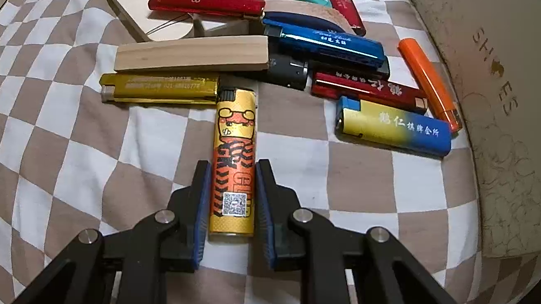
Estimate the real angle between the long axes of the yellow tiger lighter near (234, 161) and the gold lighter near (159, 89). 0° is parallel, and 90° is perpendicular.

90 deg

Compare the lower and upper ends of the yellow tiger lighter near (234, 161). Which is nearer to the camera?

lower

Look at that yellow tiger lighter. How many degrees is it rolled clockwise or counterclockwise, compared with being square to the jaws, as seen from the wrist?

clockwise by 4 deg

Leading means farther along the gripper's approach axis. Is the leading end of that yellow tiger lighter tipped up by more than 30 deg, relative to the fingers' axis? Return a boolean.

true

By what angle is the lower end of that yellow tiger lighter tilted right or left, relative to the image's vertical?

left by 3 deg

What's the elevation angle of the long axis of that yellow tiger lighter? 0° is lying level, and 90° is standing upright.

2 deg

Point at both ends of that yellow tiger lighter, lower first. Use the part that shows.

(230, 236) and (237, 86)

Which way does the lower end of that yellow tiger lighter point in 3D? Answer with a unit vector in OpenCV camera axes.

x=0.01, y=0.96, z=-0.28

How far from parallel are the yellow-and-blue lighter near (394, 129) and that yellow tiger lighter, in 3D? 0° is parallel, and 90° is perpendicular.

74 deg

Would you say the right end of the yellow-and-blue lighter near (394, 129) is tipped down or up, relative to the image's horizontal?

down

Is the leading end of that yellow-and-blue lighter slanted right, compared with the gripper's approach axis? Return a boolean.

false

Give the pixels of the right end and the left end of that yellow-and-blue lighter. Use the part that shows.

(451, 145) and (334, 113)

